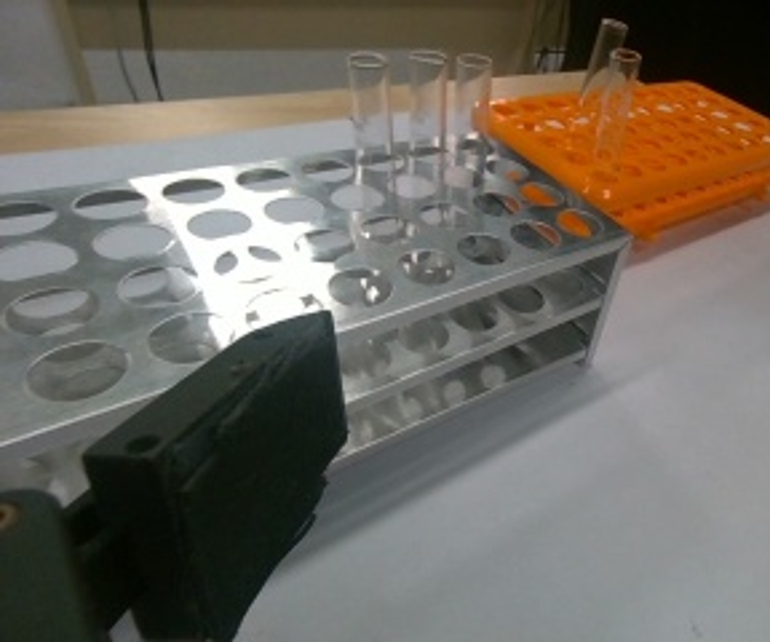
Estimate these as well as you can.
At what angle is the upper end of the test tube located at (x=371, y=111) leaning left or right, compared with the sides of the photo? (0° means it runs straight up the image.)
Left by 3 degrees
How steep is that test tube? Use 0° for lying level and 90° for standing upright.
85 degrees
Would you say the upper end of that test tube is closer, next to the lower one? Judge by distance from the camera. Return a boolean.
True
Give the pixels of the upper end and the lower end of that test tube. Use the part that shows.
(x=368, y=51) and (x=374, y=167)
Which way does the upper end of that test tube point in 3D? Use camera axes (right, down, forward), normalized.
(-0.03, -0.70, -0.72)
